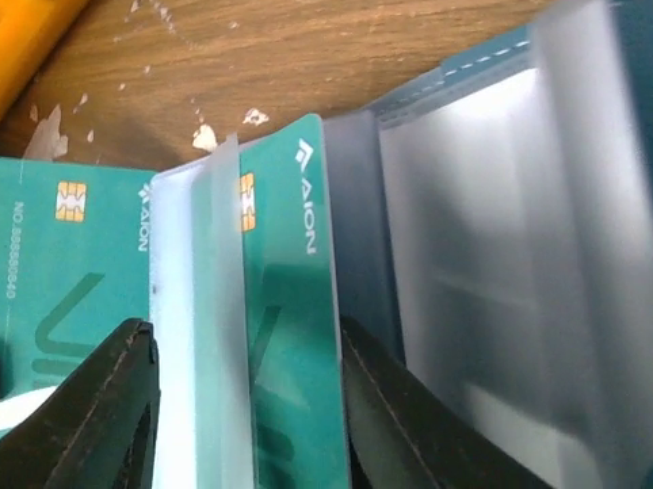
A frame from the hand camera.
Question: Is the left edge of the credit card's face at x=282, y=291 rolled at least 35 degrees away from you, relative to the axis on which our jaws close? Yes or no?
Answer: Yes.

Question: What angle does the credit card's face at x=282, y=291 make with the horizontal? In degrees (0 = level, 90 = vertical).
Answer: 9 degrees.

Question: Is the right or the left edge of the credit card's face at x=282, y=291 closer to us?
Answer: The right edge.

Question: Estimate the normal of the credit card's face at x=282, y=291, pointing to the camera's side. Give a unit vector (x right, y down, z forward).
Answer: (-0.70, 0.02, -0.71)

